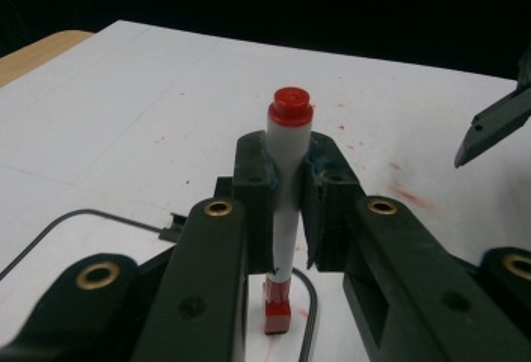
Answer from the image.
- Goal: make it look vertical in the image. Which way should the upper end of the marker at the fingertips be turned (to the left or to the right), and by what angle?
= turn it left by 4 degrees
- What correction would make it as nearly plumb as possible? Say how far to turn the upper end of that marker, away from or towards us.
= turn it towards us by 14 degrees
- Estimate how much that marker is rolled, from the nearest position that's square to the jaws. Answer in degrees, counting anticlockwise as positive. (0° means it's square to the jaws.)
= -1
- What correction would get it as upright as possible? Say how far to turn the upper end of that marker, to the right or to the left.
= turn it right by 3 degrees
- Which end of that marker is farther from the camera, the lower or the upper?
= lower
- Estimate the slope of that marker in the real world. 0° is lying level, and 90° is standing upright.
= 76 degrees
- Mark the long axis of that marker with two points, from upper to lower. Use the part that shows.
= (292, 87) and (276, 334)
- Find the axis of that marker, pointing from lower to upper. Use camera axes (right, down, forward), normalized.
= x=0.02, y=-0.87, z=-0.50
